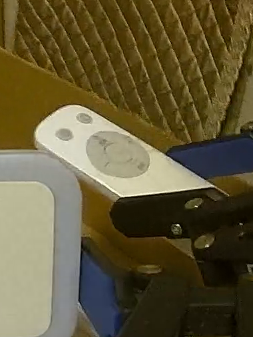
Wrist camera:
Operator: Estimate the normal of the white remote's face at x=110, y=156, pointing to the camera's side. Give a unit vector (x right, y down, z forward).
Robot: x=0.23, y=-0.65, z=-0.72
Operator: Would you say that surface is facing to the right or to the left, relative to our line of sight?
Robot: right
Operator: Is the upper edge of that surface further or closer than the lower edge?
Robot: further
